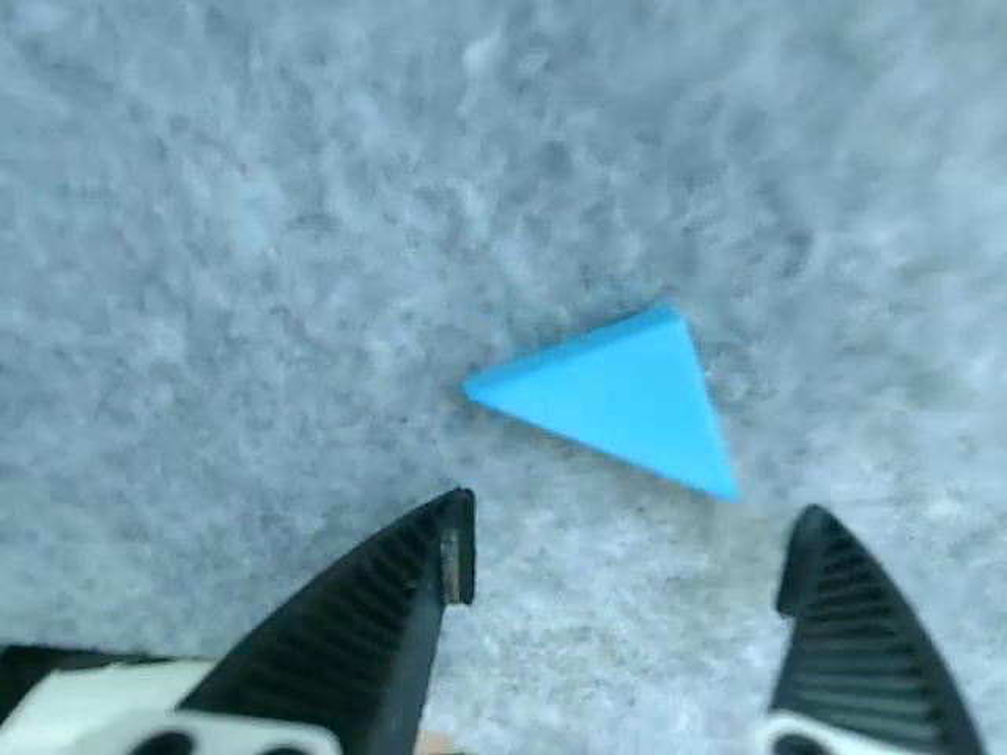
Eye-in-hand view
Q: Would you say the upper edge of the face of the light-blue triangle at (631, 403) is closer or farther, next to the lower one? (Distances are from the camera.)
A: Closer
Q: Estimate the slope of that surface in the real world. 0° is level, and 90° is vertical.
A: 2°
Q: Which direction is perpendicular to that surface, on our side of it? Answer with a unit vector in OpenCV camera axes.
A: (-0.08, 0.39, -0.92)
